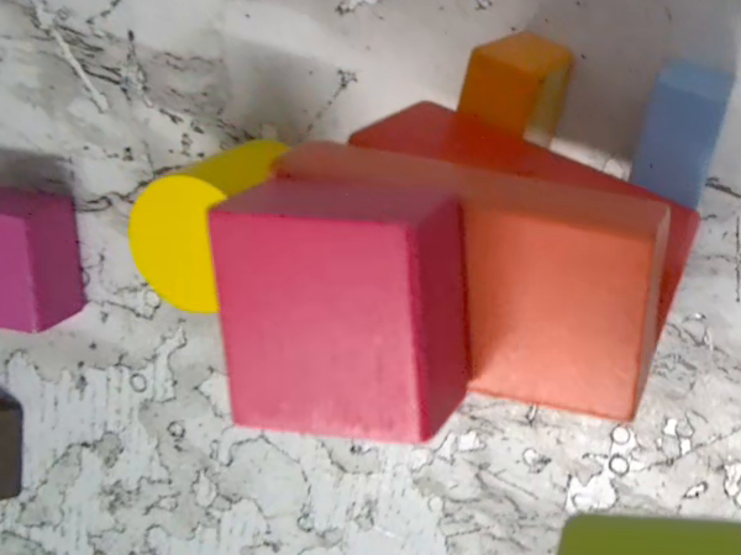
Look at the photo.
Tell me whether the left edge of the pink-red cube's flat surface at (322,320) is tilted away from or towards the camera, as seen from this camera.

Away from the camera.

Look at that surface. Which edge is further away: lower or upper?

The lower edge.

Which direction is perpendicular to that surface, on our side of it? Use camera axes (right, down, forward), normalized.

x=-0.47, y=0.35, z=-0.81

